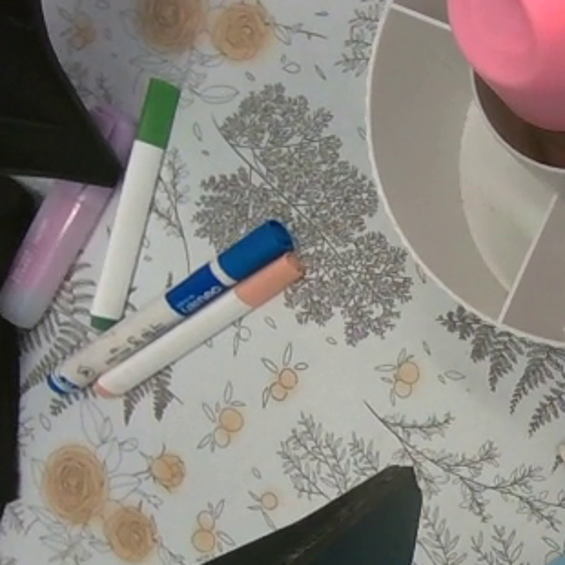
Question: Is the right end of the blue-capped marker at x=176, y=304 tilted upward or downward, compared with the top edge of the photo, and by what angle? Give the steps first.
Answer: Ends: right x=286, y=230; left x=53, y=388
Result: 34 deg upward

